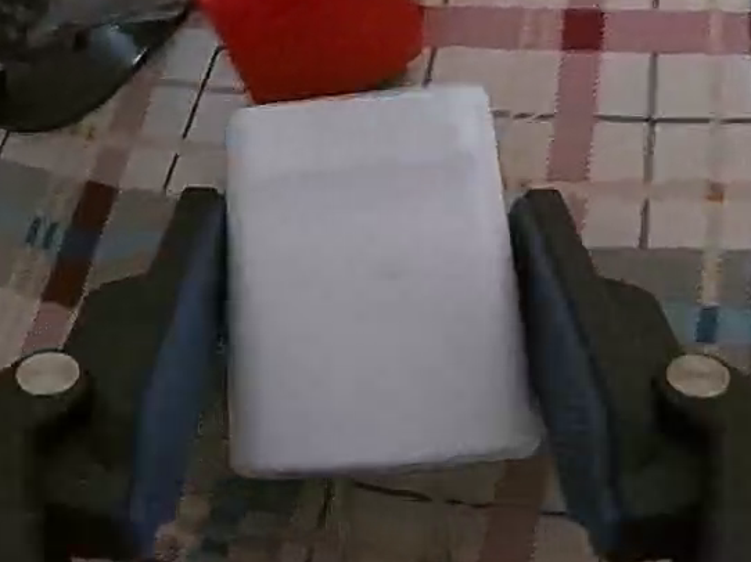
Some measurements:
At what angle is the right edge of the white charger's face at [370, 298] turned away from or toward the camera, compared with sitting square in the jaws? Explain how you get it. Normal (right, down, forward): (-0.09, -0.28, -0.96)
Line between the fingertips: (1.00, 0.00, 0.02)
Result: toward the camera by 6 deg
